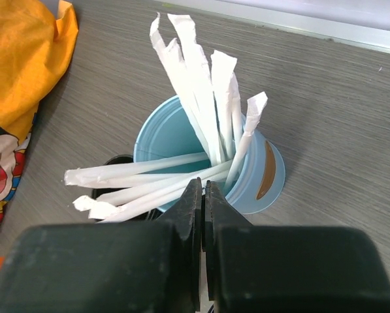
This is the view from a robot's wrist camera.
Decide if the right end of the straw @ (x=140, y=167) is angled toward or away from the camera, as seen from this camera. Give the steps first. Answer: Ends: right (x=207, y=155); left (x=64, y=180)
Axis, left to right (right, down, forward): (0.63, -0.10, 0.77)
Result: away
